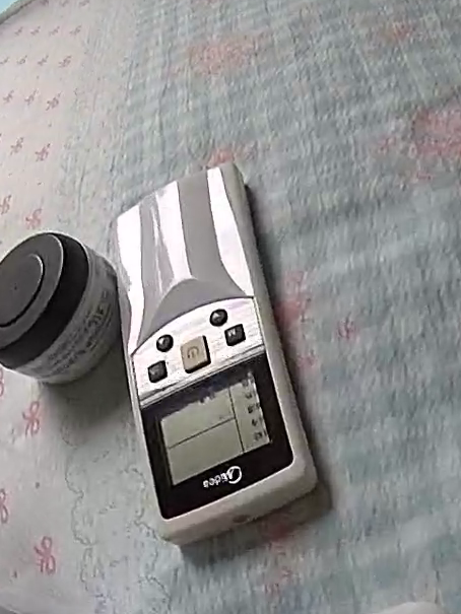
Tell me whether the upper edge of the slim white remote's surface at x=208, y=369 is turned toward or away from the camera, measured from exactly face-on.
away
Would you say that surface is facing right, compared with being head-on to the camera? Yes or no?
no
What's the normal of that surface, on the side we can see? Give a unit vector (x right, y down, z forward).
x=-0.38, y=-0.47, z=-0.80
